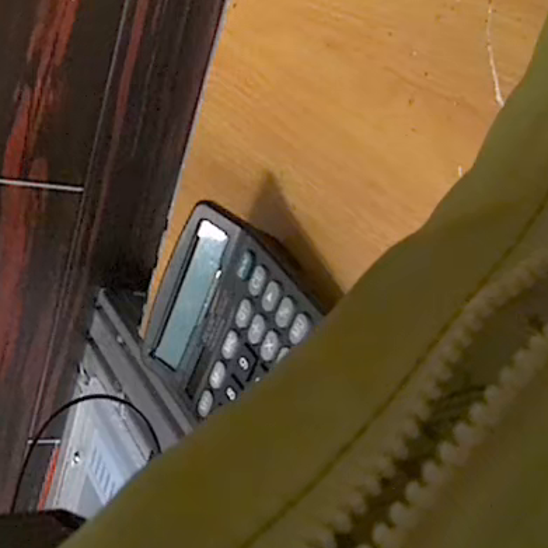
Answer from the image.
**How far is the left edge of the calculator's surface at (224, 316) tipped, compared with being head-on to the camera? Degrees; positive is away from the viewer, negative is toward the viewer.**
54

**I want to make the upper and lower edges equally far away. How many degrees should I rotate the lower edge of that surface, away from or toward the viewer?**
Turn it 2 degrees toward the viewer.

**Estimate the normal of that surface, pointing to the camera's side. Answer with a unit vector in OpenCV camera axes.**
x=-0.77, y=-0.01, z=-0.63

